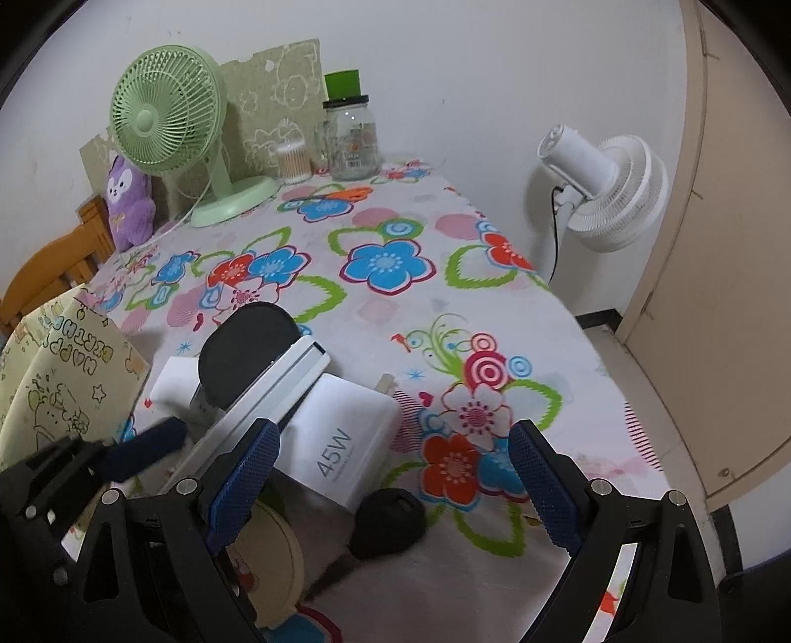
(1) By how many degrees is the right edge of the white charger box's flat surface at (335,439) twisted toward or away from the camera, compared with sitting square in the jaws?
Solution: Toward by 2 degrees.
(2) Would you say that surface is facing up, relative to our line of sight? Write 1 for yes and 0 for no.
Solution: 1
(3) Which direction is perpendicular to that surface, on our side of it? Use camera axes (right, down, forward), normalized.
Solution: (-0.02, -0.69, -0.72)
